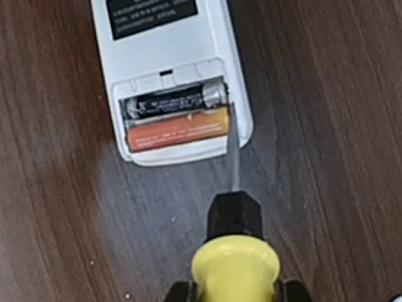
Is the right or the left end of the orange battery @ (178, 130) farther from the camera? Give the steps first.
Ends: right (228, 119); left (128, 141)
Axis, left to right (right, down, forward): [0.93, -0.20, -0.31]
Result: Left.
